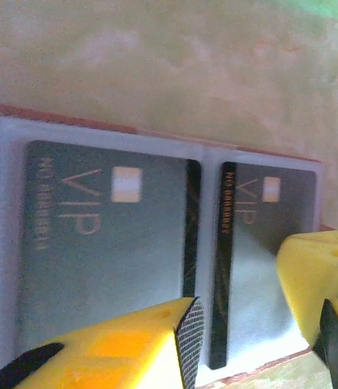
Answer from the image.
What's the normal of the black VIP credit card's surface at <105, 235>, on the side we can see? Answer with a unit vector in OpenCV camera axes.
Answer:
(0.41, 0.01, -0.91)
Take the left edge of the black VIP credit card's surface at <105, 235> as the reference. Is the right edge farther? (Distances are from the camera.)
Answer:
yes
